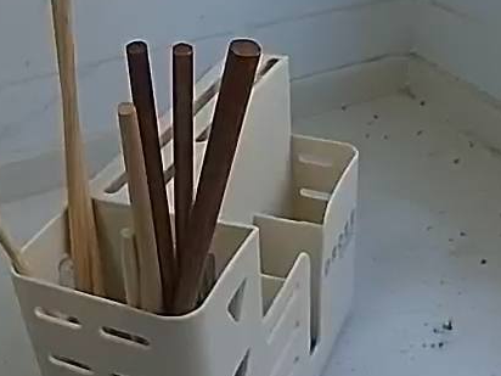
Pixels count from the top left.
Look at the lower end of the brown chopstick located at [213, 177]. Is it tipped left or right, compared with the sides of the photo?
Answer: Left
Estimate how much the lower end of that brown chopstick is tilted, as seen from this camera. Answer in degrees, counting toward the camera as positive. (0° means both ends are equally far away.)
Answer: -46
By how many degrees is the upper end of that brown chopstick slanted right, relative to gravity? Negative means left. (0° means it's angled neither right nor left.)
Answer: 14
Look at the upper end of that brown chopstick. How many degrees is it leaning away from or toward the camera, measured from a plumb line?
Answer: Toward by 14°
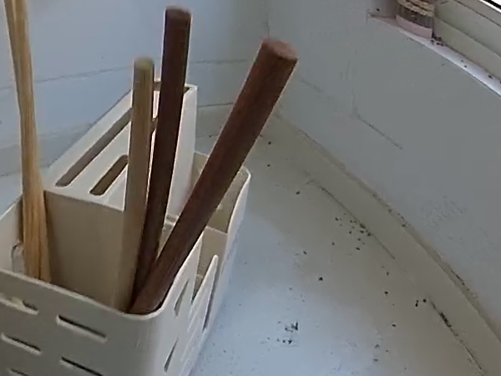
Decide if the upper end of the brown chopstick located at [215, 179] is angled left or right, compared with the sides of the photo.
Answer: Right
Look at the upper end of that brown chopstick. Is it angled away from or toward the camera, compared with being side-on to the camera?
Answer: Toward
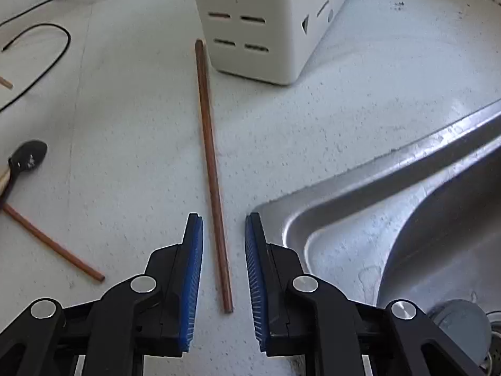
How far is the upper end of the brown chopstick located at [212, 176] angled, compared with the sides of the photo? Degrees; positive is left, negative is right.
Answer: 6
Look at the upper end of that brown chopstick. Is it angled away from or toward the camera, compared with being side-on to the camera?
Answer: Away
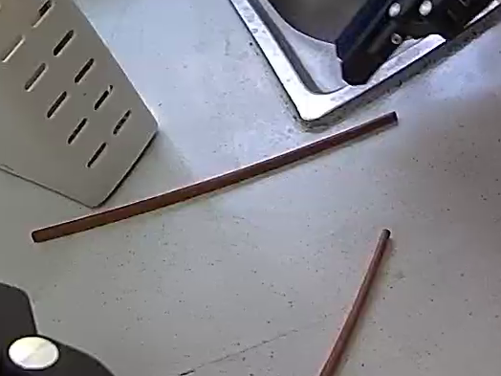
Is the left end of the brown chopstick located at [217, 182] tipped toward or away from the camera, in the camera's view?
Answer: Away
